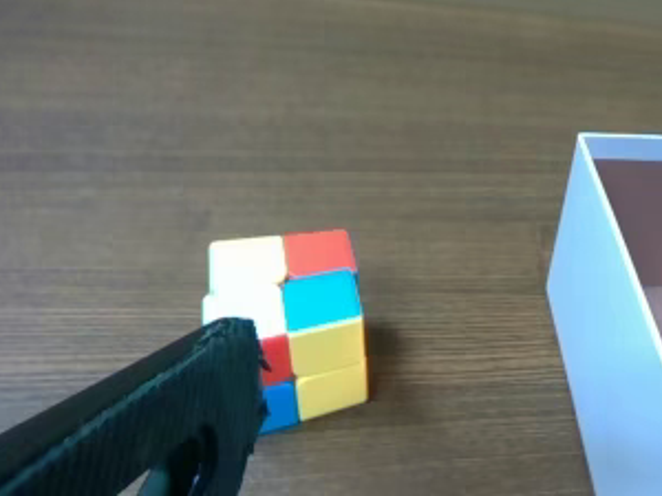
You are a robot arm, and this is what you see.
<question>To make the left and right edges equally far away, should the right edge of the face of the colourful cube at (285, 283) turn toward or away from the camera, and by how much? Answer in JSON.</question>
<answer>{"turn": "away", "degrees": 3}</answer>
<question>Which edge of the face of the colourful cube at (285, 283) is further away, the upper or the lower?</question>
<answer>upper</answer>
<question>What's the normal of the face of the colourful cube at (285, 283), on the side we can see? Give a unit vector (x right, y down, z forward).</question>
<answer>(0.00, -0.65, -0.76)</answer>
